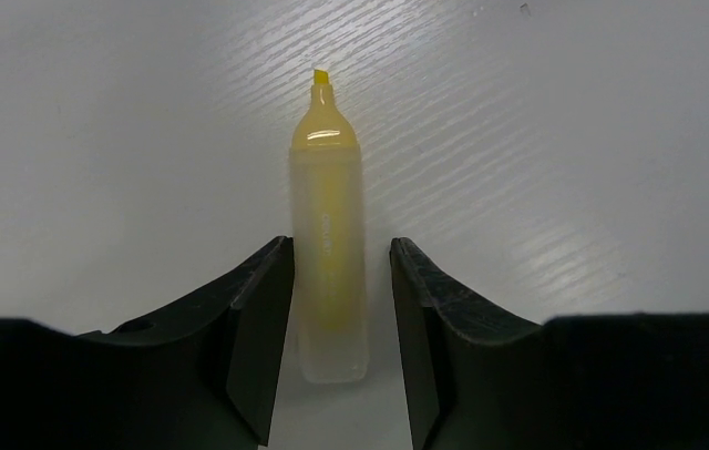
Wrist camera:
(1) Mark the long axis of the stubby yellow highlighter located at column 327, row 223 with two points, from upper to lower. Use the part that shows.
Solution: column 320, row 70 and column 335, row 382
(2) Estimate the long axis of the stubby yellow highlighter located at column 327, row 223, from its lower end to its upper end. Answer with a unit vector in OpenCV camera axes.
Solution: (-0.05, -0.99, -0.11)
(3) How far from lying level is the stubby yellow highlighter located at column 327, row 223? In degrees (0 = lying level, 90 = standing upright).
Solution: 0°
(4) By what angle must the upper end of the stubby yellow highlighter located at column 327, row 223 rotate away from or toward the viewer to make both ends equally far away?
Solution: turn it 6° away from the viewer
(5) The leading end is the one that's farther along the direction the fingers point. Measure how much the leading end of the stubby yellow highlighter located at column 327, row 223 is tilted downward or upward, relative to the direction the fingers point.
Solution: 42° up
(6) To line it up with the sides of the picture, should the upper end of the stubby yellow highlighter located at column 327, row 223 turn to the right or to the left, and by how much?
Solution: turn it 3° right
